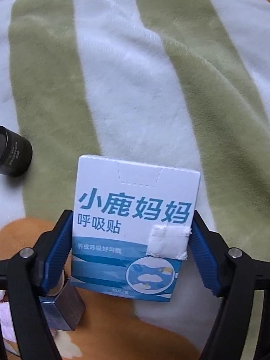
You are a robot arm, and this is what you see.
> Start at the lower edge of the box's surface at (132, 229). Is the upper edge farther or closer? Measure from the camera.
closer
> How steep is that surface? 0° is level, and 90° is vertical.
6 degrees
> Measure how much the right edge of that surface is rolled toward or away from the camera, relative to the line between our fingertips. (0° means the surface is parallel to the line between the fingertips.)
6 degrees toward the camera
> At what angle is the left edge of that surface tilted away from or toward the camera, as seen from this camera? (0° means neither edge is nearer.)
5 degrees away from the camera
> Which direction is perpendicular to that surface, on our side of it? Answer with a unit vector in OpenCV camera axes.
[-0.07, 0.08, -0.99]
